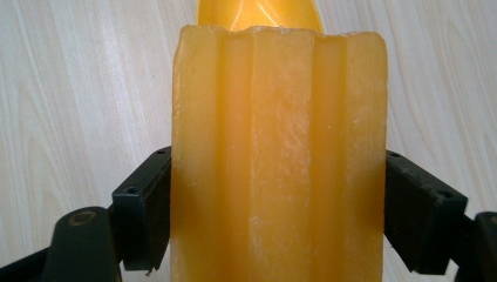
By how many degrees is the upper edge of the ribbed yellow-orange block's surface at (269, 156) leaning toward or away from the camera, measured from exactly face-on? Toward the camera by 4 deg
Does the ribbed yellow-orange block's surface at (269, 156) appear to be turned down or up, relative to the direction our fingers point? Up
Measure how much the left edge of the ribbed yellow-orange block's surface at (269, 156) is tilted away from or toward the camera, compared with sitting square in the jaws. Away from the camera by 1 deg
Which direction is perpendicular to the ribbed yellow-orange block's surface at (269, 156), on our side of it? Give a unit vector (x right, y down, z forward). (0.00, 0.00, -1.00)
